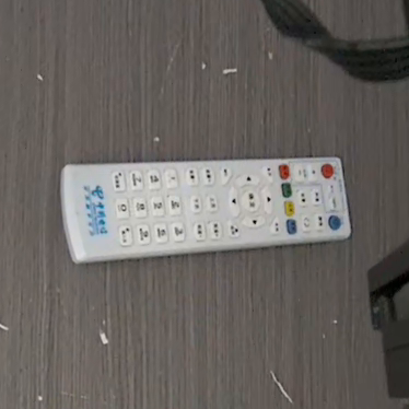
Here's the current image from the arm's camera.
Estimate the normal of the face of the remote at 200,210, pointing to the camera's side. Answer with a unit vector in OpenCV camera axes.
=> x=0.42, y=-0.21, z=-0.88
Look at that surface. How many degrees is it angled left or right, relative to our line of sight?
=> right by 25°
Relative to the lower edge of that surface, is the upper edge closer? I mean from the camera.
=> nope
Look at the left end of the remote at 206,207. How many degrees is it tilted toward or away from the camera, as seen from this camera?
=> toward by 28°
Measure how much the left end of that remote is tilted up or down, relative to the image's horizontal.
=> down by 5°
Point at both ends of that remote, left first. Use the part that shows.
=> 62,220 and 349,193
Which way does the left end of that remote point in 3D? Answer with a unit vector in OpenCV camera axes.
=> x=-0.89, y=0.08, z=-0.45
